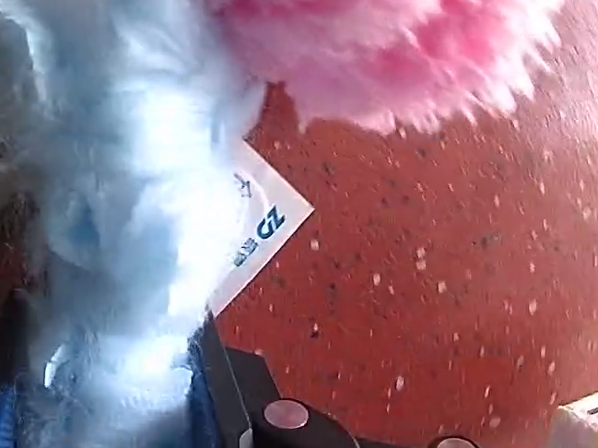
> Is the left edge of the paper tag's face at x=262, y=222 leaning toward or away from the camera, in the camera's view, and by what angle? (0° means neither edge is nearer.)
toward the camera by 20°
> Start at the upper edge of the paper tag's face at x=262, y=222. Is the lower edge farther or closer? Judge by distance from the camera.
farther
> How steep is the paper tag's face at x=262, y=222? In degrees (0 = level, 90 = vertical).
2°
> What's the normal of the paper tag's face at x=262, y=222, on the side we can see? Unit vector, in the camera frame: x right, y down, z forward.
x=0.39, y=0.14, z=-0.91
